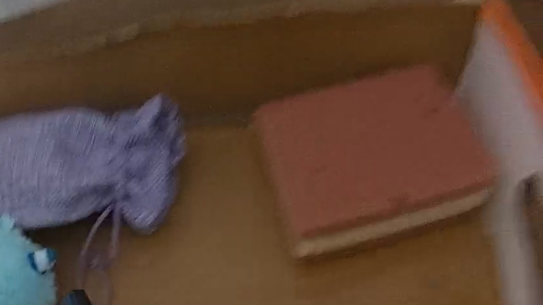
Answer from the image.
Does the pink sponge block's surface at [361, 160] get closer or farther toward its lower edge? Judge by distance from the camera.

Closer

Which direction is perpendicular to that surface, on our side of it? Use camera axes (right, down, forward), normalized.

x=-0.07, y=-0.62, z=-0.78

